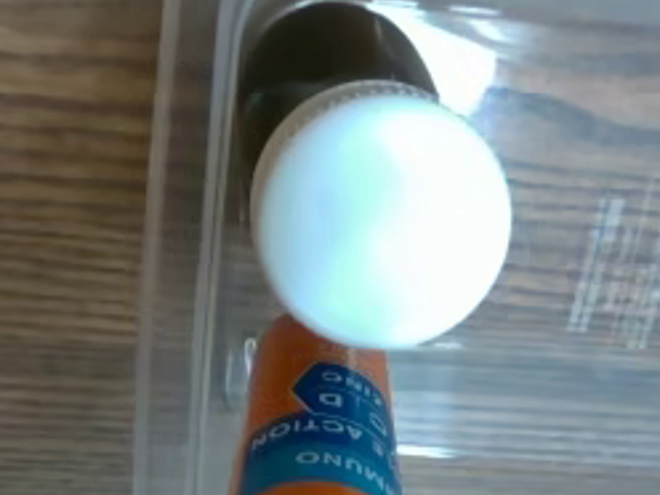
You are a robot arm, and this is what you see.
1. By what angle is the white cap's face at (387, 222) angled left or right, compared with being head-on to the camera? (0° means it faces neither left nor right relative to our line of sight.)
8° right.
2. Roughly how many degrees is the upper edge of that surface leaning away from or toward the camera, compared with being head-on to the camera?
8° toward.
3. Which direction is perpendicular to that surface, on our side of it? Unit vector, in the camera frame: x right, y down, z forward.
(0.08, 0.17, -0.98)
